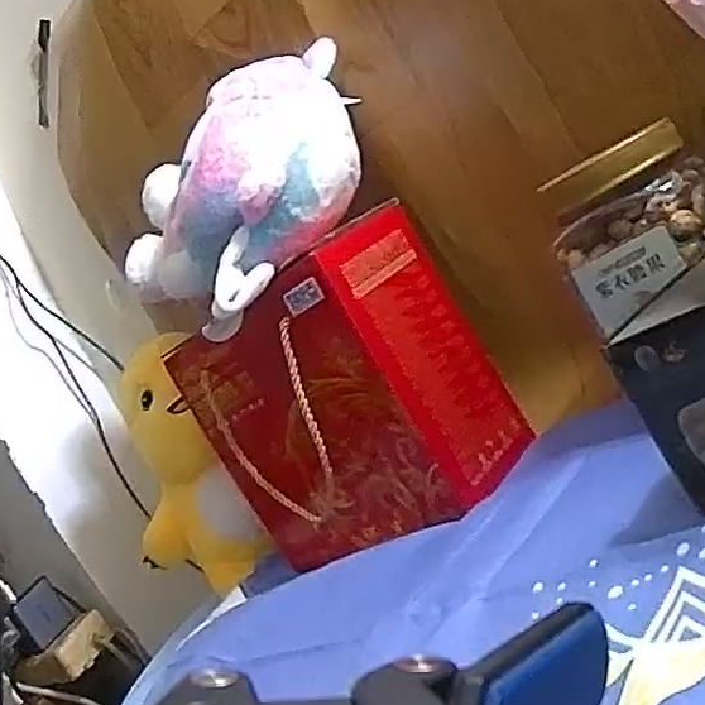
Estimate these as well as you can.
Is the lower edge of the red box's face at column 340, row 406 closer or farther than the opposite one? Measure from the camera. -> Farther.
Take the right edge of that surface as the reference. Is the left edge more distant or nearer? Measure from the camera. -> More distant.
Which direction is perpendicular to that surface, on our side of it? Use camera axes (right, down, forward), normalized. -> [-0.54, 0.40, -0.74]
